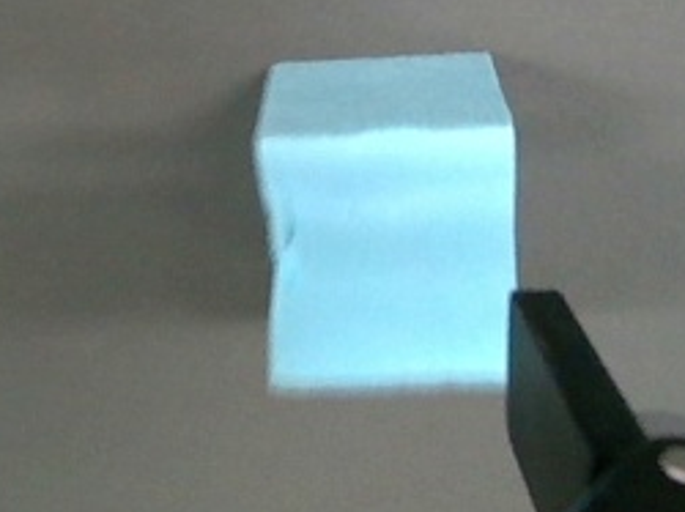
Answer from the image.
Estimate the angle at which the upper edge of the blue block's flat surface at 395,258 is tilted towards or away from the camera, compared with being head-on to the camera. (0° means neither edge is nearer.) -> 25 degrees towards the camera
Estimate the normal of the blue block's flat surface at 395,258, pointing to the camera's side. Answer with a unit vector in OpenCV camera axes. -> (-0.03, 0.41, -0.91)
